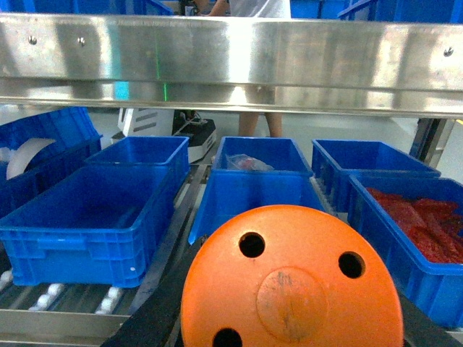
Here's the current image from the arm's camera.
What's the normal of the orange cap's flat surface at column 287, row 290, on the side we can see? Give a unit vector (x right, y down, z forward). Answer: (-0.05, -0.26, -0.97)
